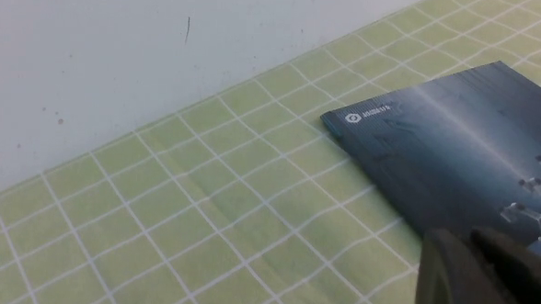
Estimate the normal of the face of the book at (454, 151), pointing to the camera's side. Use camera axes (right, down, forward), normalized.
x=-0.09, y=-0.77, z=-0.63
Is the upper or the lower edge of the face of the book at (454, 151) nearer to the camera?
Lower
